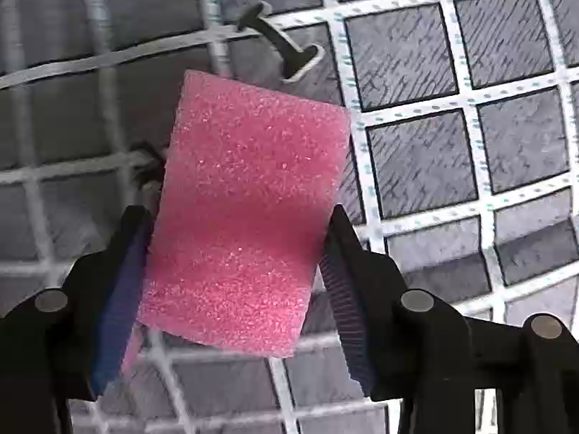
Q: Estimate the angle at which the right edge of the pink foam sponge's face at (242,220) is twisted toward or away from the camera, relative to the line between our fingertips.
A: Toward by 4°.
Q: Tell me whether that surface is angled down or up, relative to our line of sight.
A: Down.
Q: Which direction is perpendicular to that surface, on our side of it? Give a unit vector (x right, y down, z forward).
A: x=0.05, y=0.17, z=-0.98
